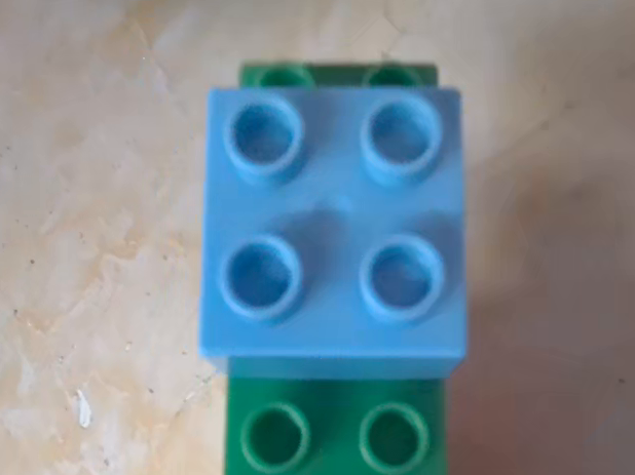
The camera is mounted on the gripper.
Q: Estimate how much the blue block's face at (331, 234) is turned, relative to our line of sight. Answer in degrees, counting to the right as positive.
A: -3
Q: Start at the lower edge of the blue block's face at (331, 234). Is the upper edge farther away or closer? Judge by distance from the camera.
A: Farther away.
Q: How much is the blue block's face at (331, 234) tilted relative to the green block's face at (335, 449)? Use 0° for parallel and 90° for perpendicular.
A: 3°.
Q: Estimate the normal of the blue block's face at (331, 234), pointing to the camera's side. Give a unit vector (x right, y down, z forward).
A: (-0.07, -0.31, -0.95)
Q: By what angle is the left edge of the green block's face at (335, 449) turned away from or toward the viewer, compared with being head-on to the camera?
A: Away from the viewer by 2°.
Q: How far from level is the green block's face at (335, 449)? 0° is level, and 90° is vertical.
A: 36°.
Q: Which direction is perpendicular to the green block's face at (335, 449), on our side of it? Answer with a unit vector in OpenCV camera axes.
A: (-0.06, -0.36, -0.93)
